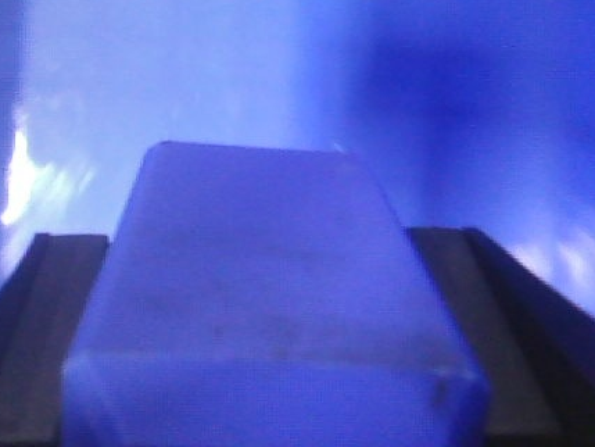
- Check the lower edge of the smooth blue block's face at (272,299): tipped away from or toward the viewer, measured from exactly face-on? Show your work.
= Normal (right, down, forward): x=0.08, y=-0.85, z=-0.52
Result: toward the viewer
